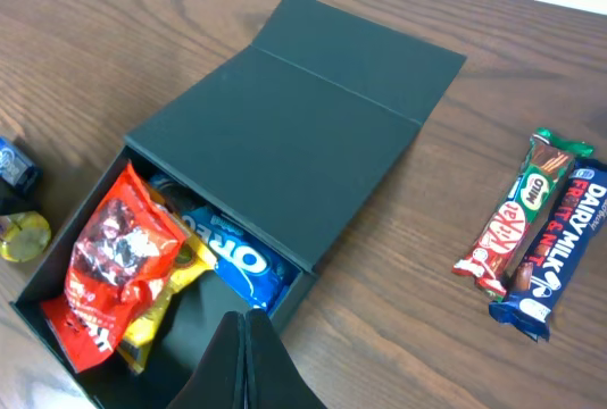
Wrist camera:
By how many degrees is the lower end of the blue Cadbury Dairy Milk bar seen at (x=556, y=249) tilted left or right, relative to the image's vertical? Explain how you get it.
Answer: Ends: lower (x=514, y=330); upper (x=603, y=161)
Result: 28° left.
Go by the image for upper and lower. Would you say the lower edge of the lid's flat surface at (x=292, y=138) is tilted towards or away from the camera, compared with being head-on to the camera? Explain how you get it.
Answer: Normal (right, down, forward): [0.12, -0.56, -0.82]
Result: Towards.
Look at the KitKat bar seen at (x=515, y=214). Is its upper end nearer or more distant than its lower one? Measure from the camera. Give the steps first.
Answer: Ends: upper (x=568, y=135); lower (x=469, y=285)
Axis, lower to upper (right, down, forward): [0.55, -0.82, 0.12]
Result: More distant.
